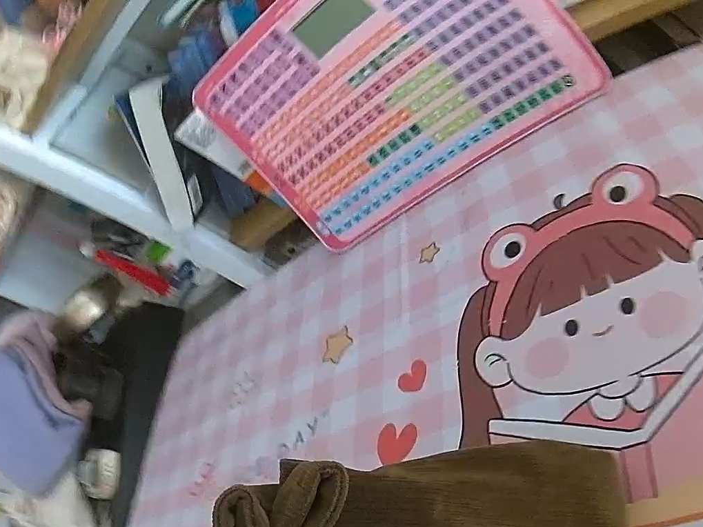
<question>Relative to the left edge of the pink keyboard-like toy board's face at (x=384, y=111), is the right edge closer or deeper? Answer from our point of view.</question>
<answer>closer</answer>
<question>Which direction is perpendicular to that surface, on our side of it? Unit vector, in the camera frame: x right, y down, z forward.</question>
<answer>[-0.31, 0.39, -0.87]</answer>
